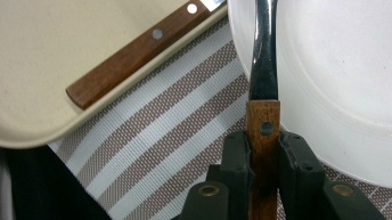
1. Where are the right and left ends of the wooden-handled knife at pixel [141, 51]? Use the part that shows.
[205, 4] and [72, 101]
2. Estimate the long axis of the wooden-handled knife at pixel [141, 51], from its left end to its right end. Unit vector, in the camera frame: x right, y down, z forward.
[0.76, -0.63, 0.12]
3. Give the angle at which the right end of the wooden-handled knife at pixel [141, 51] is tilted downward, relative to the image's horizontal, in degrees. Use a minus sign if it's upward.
-36
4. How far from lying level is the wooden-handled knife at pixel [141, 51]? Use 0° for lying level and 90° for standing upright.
3°.
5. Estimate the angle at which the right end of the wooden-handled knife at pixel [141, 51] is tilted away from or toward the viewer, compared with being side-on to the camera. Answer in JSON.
{"direction": "away", "degrees": 6}
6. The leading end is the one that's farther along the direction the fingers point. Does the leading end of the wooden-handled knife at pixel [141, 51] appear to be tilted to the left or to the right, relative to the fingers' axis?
Right.
